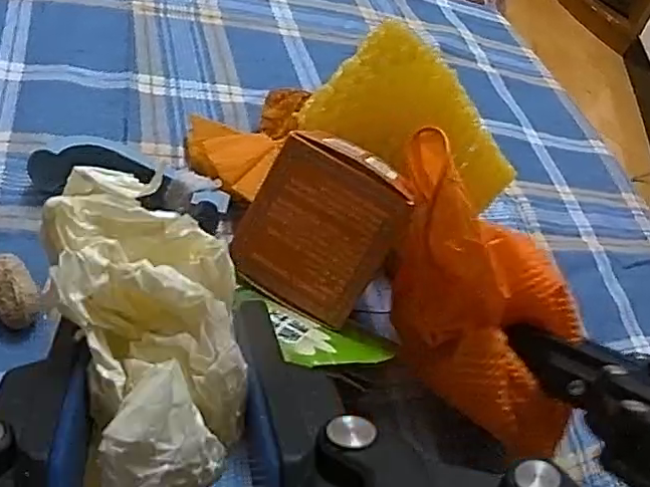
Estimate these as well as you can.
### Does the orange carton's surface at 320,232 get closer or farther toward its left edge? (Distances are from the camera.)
Farther.

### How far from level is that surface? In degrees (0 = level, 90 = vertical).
58°.

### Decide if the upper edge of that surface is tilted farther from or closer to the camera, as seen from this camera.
Closer.

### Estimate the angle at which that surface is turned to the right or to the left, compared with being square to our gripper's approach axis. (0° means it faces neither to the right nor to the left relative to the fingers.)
Left by 25°.

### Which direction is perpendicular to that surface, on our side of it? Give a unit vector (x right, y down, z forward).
(-0.18, 0.16, -0.97)

